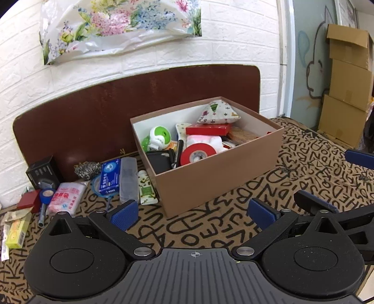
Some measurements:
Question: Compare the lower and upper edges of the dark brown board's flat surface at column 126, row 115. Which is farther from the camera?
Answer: Lower

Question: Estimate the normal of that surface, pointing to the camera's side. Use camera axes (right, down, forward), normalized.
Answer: [0.42, 0.41, -0.81]

